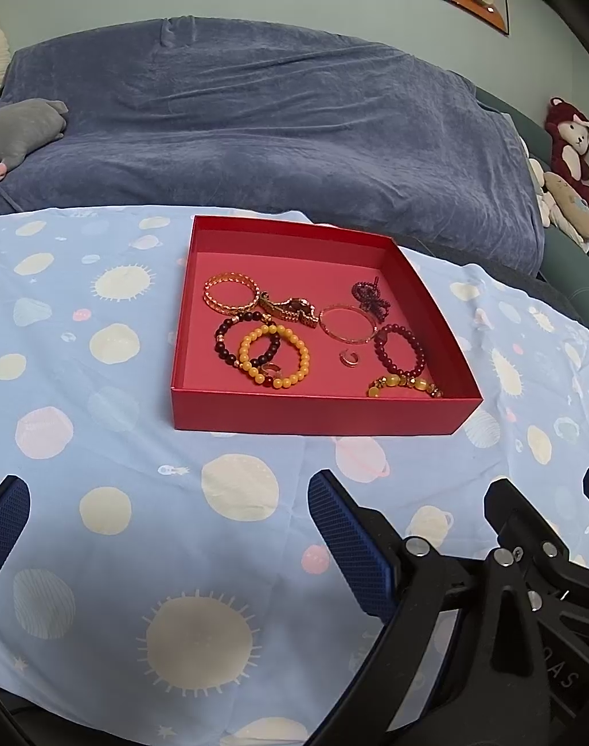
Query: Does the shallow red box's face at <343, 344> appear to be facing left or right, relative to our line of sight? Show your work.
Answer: Normal (right, down, forward): (0.22, -0.63, -0.75)
Result: Right
